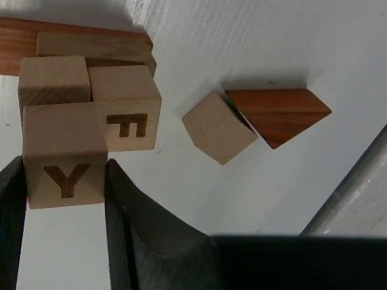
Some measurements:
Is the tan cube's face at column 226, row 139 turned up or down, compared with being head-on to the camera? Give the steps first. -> Normal (right, down, forward): (0.21, 0.63, -0.75)
Result: Down.
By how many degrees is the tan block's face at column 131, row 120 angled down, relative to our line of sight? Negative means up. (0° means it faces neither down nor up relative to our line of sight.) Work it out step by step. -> Normal (right, down, forward): (0.29, 0.62, -0.73)
Result: 36
